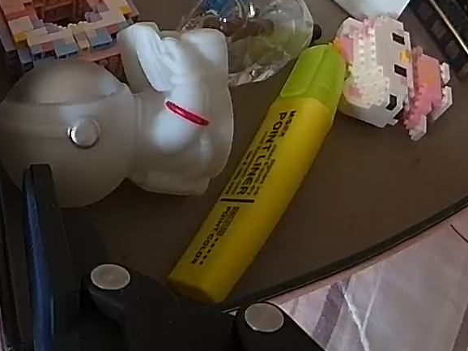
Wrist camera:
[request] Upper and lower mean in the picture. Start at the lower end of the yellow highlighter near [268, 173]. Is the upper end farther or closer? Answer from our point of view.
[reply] farther
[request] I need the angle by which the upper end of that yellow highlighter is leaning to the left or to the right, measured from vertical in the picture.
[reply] right by 30°
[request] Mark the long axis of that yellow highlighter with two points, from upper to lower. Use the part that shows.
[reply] [335, 44] and [187, 295]
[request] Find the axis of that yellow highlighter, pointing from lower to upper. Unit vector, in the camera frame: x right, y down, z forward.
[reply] x=0.50, y=-0.76, z=0.41
